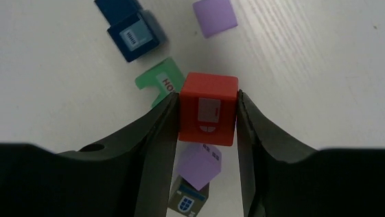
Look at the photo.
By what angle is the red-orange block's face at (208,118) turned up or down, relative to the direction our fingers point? Up by 26 degrees.
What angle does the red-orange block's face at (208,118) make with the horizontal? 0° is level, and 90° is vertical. 13 degrees.
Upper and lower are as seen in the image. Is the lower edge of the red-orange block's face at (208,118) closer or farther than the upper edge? Farther.
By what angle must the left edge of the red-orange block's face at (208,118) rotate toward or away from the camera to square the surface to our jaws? Turn it toward the camera by 2 degrees.
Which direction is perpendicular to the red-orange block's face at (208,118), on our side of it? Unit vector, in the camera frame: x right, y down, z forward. x=-0.13, y=0.54, z=-0.83
